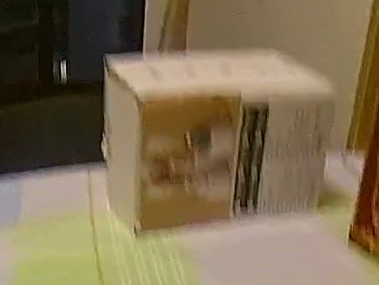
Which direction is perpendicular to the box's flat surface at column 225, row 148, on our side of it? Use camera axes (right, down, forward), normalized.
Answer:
[0.34, 0.34, -0.88]
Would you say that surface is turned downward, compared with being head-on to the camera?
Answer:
yep
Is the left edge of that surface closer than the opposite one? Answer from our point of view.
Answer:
yep
